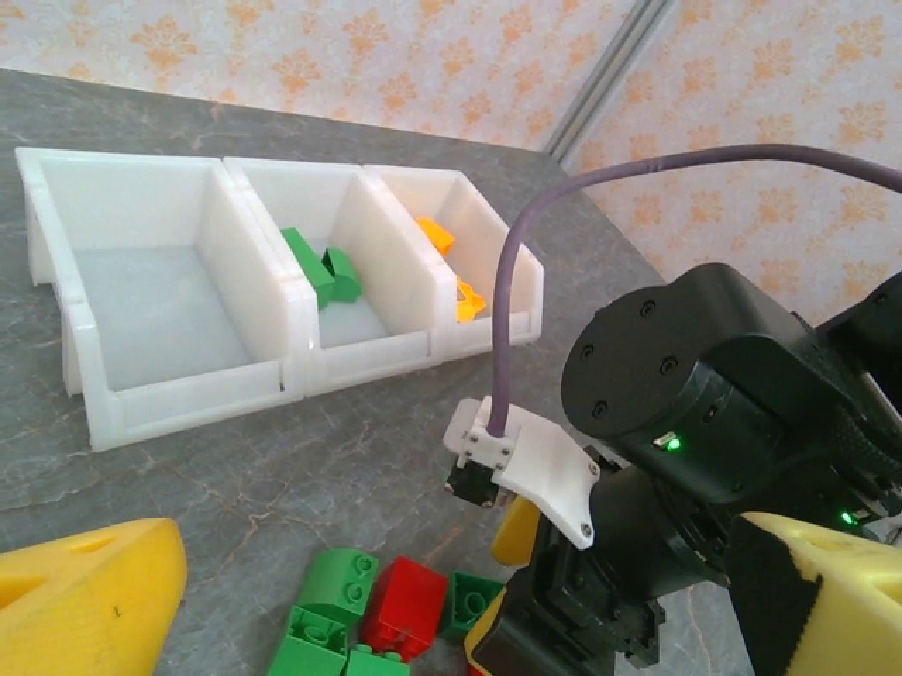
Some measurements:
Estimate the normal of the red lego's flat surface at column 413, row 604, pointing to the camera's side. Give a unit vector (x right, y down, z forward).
(0.45, -0.63, -0.63)
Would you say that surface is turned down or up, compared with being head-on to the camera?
Up
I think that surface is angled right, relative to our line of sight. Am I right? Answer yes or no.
Yes
